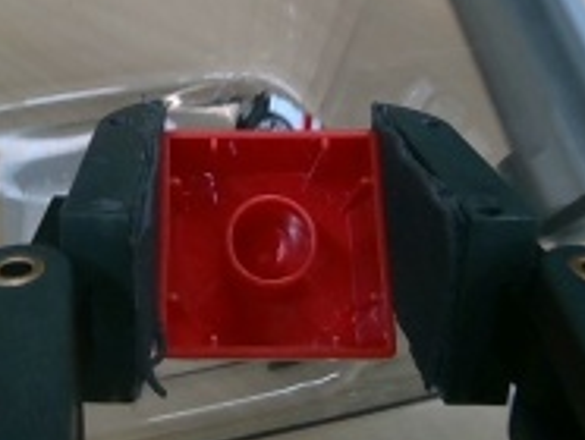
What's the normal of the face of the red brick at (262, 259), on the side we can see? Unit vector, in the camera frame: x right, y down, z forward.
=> x=0.07, y=-0.24, z=-0.97
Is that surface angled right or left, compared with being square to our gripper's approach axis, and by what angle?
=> 4° left.
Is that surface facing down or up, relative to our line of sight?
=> Up.
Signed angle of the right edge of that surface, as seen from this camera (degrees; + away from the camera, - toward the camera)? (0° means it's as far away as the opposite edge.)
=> 2
